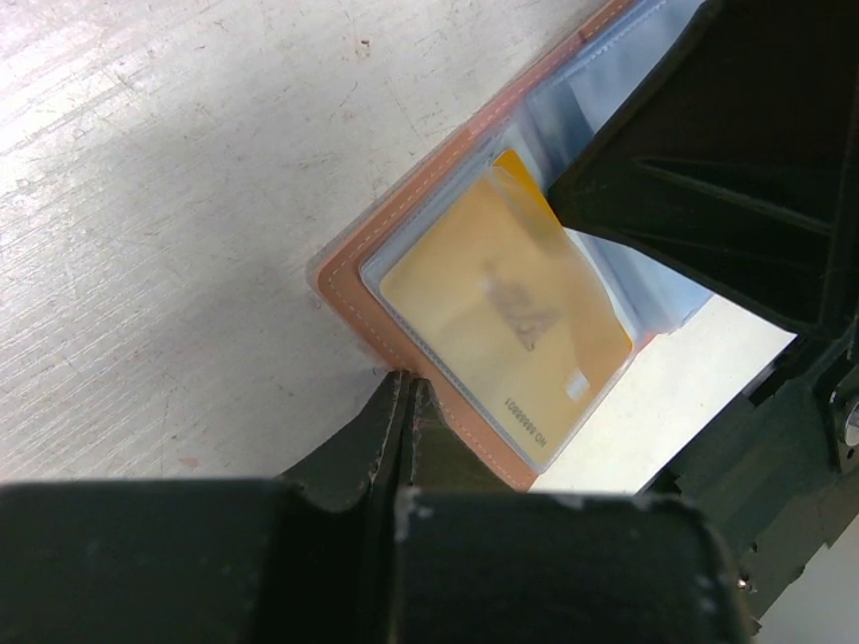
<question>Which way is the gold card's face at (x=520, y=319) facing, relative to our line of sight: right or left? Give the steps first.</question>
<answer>Normal (right, down, forward): (0.43, 0.25, -0.87)
Result: right</answer>
